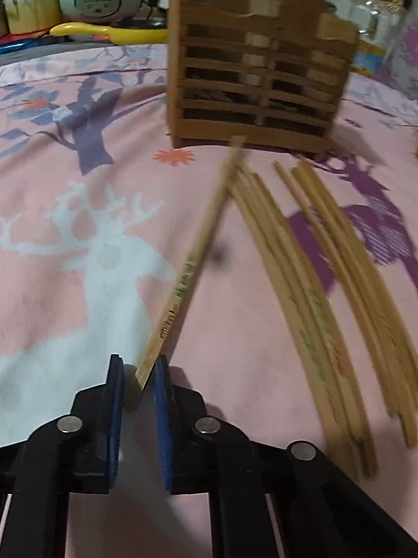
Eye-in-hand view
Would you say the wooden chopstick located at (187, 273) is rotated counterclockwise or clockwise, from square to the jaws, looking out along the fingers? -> Clockwise.
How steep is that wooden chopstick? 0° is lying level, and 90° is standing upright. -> 0 degrees.
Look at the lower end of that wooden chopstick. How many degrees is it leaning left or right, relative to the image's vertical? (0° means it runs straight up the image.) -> Left by 23 degrees.
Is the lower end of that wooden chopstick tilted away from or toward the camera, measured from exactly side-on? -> Toward.
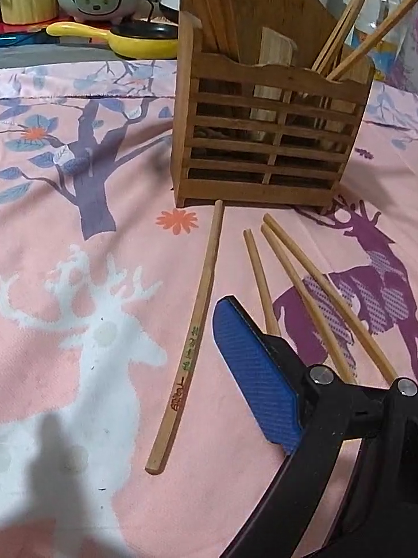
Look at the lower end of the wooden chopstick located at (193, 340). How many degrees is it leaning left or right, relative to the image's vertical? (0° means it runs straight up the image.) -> Left by 14 degrees.
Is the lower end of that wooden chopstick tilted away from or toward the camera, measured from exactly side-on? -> Toward.
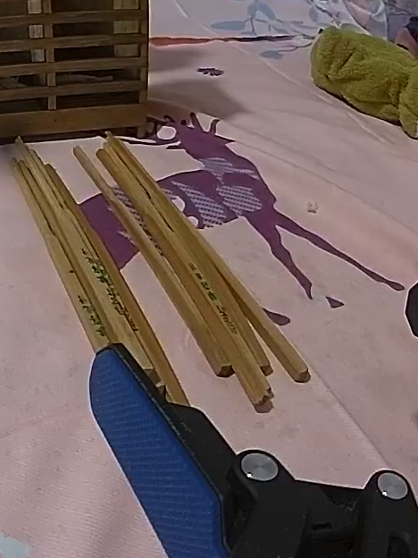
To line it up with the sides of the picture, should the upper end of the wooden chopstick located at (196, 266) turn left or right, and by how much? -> Turn it right by 33 degrees.
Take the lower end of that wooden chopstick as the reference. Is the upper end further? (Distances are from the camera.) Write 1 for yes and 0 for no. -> 1
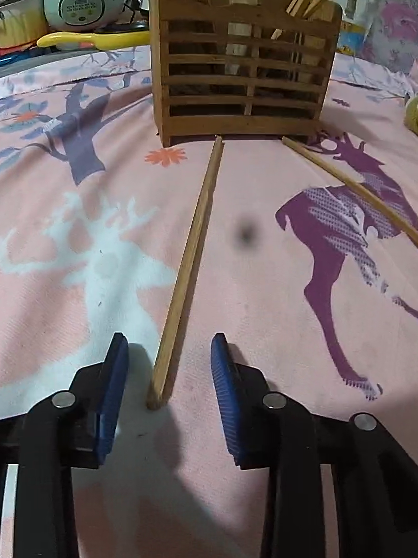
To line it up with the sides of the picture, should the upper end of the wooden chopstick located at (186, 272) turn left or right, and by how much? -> Turn it left by 14 degrees.
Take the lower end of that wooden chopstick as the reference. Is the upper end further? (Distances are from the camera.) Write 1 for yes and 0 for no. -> 1
